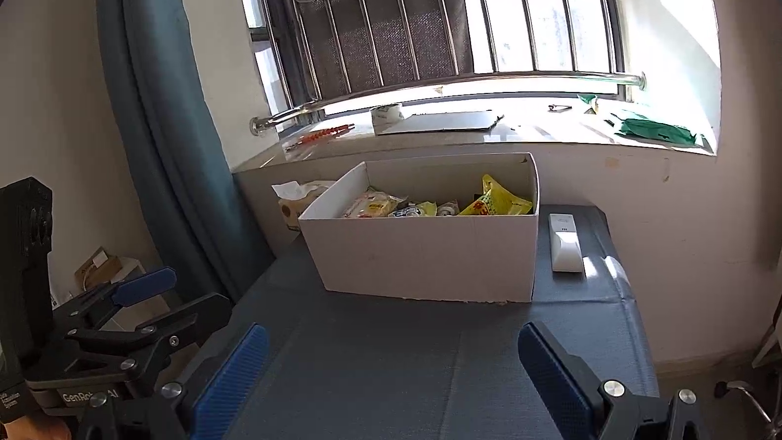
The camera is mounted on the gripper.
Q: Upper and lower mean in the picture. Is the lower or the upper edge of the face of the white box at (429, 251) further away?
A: the lower edge
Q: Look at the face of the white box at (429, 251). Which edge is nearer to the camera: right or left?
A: the right edge
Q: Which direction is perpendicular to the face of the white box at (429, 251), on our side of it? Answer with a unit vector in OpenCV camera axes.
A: x=-0.29, y=0.51, z=-0.81
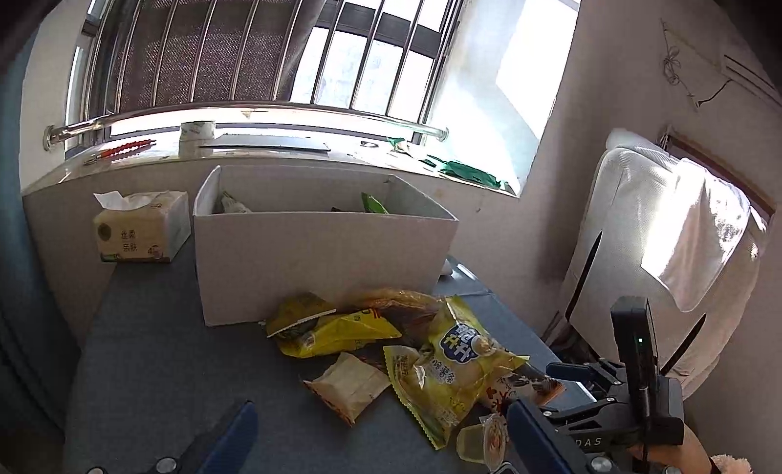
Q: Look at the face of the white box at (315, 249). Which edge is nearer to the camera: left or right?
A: the left edge
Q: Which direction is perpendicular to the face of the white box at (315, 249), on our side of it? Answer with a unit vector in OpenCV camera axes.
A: x=0.45, y=0.46, z=-0.77
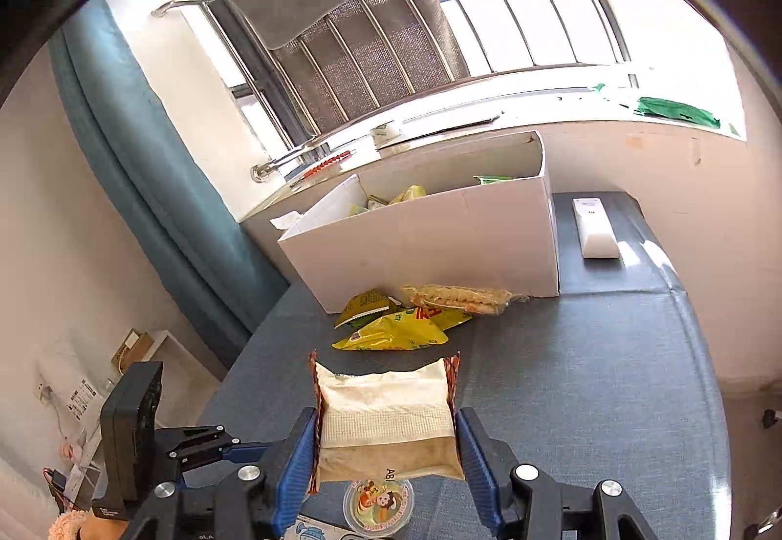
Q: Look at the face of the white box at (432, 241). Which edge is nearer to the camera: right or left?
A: the right edge
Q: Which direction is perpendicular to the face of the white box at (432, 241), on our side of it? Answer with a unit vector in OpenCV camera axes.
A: x=-0.30, y=0.61, z=-0.73
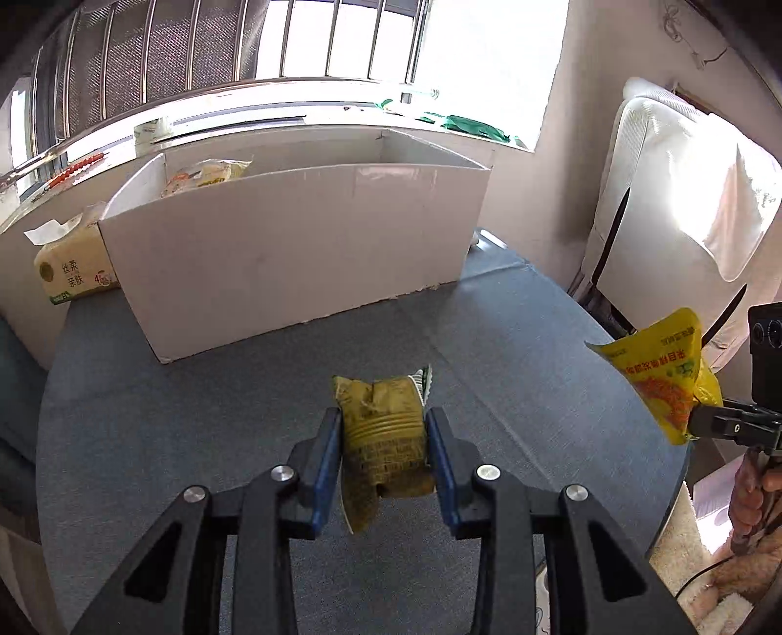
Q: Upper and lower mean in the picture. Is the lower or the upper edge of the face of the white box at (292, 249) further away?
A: the lower edge
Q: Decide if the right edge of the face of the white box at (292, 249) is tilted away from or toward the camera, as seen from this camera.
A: away from the camera
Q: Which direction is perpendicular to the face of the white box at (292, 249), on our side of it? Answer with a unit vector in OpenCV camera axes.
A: x=0.51, y=0.65, z=-0.57
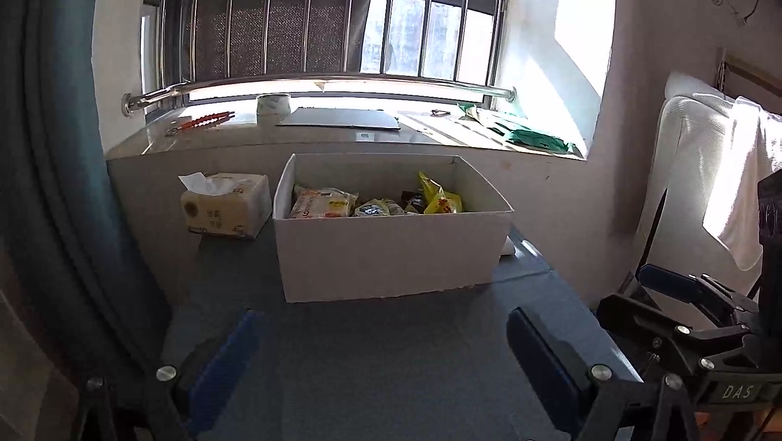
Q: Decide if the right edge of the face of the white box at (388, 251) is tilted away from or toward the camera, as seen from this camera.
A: away from the camera
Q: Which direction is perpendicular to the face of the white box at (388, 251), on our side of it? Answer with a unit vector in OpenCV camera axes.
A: x=0.24, y=0.53, z=-0.82
